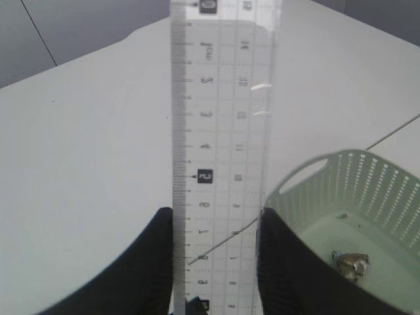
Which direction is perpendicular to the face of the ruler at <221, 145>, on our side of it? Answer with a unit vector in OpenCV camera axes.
x=0.00, y=0.27, z=-0.96
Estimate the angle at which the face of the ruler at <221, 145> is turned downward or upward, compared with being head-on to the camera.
downward by 13°
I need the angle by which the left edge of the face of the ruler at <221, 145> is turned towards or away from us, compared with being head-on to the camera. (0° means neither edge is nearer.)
towards us by 2°
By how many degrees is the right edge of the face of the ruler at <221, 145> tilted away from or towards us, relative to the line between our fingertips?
0°
